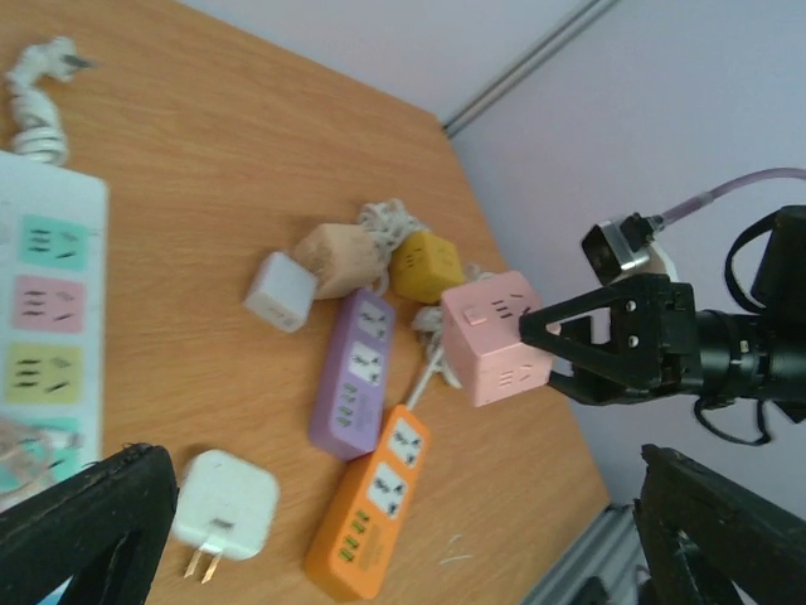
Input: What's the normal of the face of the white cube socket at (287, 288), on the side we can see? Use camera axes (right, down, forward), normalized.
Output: [0.67, -0.43, -0.60]
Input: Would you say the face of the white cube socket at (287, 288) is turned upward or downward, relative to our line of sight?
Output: Up.
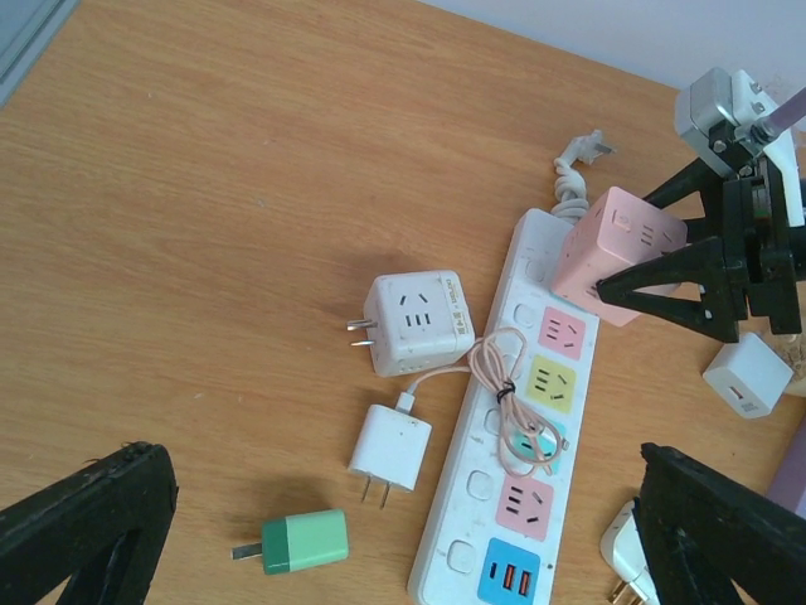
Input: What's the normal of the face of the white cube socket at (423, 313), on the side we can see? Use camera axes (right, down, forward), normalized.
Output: [0.23, -0.40, -0.89]
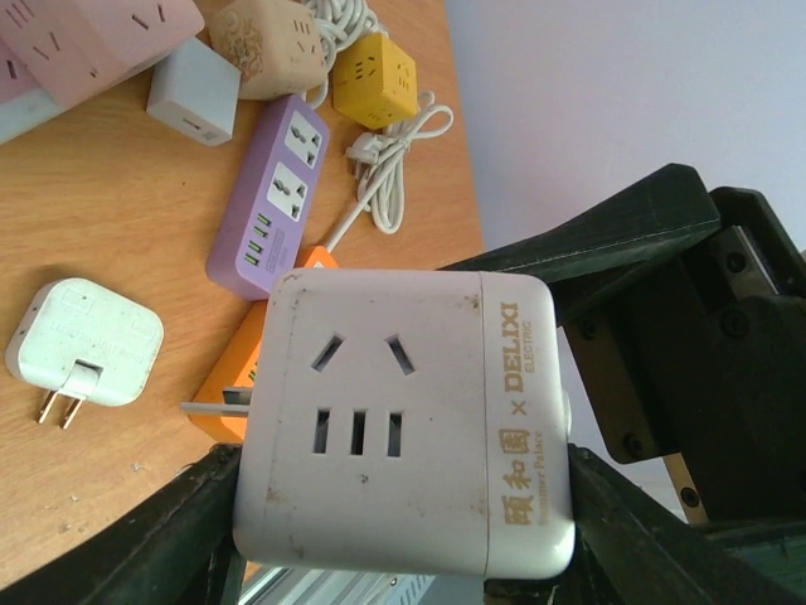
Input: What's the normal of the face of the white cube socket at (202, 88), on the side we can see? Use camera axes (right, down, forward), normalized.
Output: [0.84, -0.05, -0.55]
